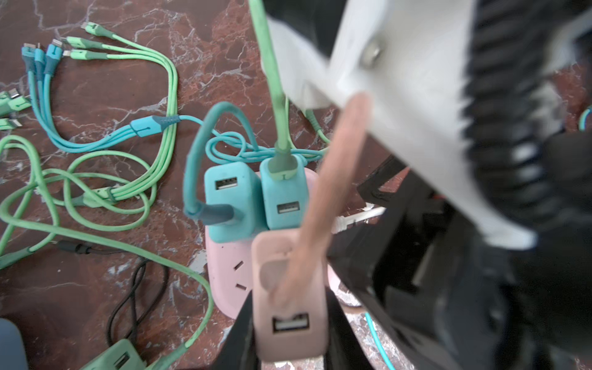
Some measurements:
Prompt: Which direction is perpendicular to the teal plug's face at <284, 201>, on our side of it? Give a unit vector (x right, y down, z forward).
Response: (0.05, -0.17, -0.98)

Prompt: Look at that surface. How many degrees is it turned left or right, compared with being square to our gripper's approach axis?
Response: Right by 2 deg.

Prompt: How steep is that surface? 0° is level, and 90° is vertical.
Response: 3 deg.

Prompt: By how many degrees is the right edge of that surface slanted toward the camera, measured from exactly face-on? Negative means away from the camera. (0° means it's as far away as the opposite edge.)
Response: 0

